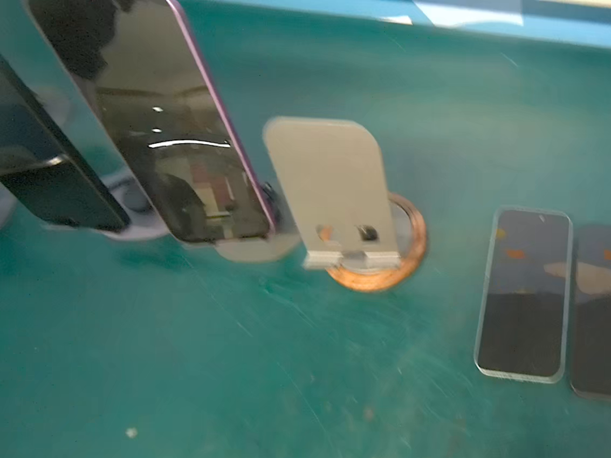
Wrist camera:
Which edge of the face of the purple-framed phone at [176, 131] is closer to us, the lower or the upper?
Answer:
upper
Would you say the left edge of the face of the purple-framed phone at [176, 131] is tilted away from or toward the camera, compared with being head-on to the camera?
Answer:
away
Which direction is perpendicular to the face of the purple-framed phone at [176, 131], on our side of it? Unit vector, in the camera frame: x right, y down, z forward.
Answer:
[-0.27, 0.49, -0.83]
